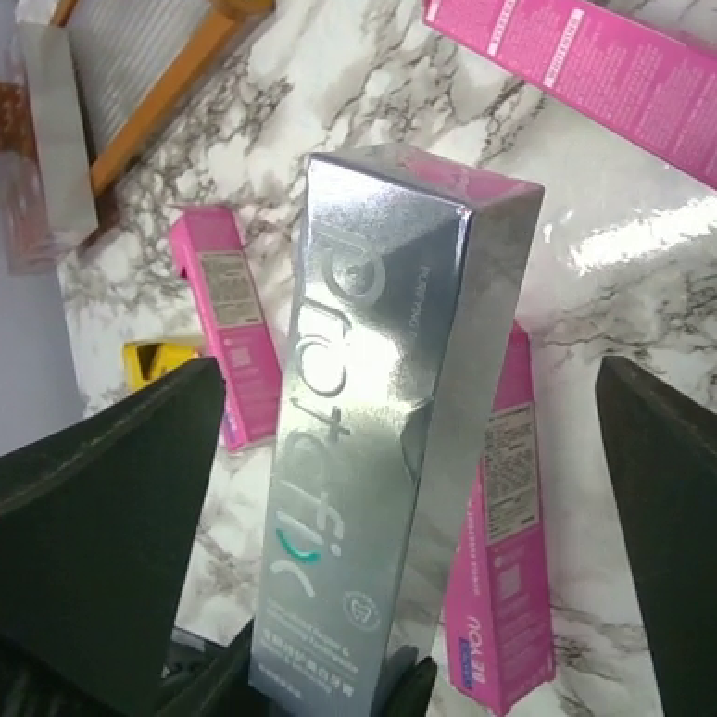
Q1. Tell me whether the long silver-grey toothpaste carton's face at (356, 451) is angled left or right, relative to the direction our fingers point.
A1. left

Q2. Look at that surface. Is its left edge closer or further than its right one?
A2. further

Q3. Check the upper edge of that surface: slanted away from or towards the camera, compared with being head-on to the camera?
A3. towards

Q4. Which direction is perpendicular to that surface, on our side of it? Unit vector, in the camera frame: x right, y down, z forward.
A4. x=-0.57, y=0.32, z=-0.75

